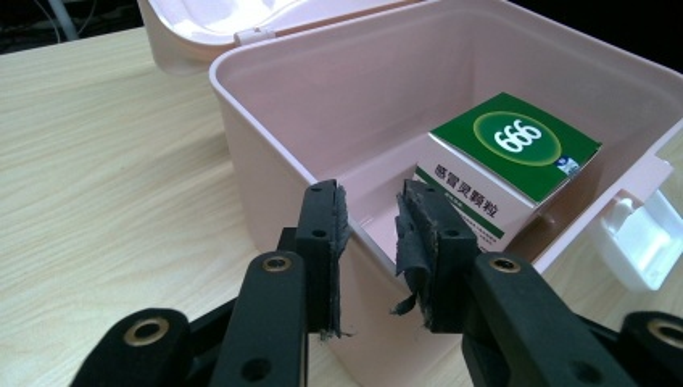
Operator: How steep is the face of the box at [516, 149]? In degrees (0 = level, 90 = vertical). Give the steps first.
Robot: Normal (right, down, forward): (0.06, -0.65, -0.76)
Up: (0.08, -0.66, -0.74)
Result: 2°
